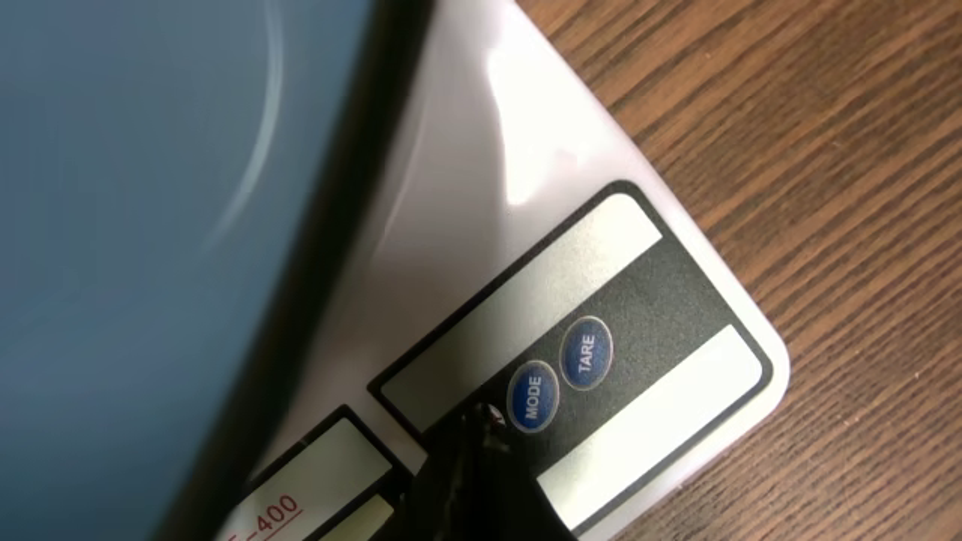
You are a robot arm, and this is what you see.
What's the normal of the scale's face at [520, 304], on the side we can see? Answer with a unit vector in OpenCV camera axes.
(0.03, 0.12, -0.99)
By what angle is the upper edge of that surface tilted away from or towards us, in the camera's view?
11° towards
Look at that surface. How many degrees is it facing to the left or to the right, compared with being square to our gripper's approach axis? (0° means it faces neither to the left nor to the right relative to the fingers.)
2° right
